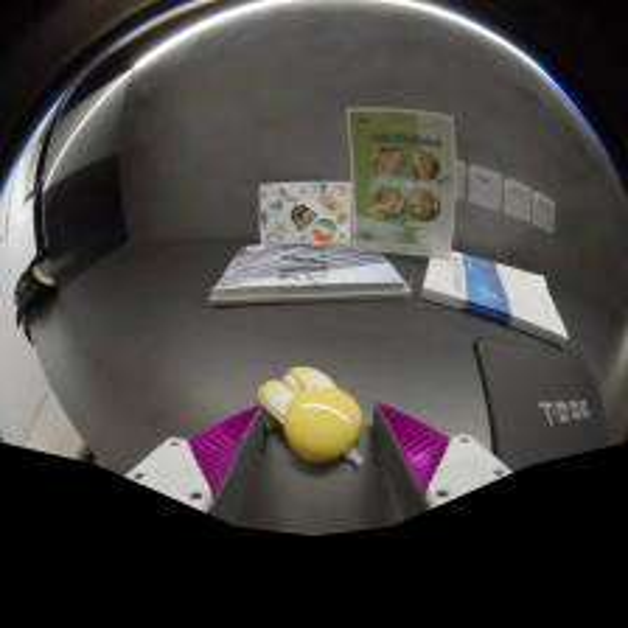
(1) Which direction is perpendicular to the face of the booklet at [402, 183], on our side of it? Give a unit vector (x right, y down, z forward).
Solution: (-0.29, 0.52, -0.80)
